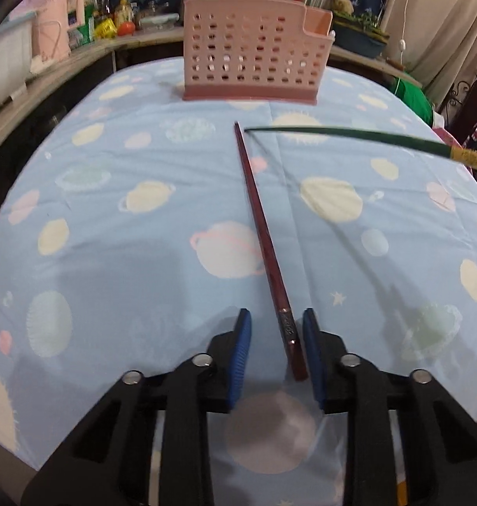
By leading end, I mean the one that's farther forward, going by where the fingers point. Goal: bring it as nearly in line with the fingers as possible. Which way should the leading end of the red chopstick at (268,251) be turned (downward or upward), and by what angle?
Turn it downward by 45°

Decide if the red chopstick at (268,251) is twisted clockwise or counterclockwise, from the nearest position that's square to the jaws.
Counterclockwise

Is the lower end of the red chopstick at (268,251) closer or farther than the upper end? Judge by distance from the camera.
Closer

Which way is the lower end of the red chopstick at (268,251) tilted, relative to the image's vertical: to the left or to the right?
To the right

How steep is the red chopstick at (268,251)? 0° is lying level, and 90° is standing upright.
1°

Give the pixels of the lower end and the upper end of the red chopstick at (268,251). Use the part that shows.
(302,380) and (235,122)

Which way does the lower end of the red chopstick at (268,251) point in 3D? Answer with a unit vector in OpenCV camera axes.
(0.16, 0.84, -0.51)

